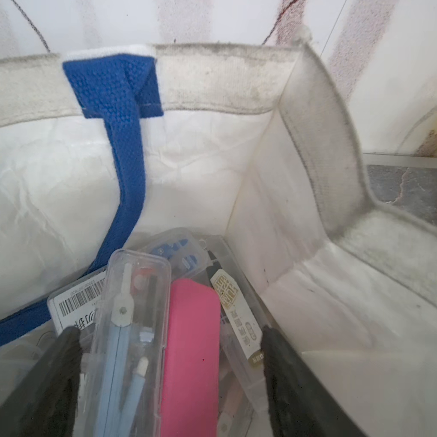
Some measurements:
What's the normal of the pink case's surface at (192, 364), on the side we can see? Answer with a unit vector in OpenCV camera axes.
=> [0.65, -0.32, -0.69]
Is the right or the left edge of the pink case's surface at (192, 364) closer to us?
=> Left.
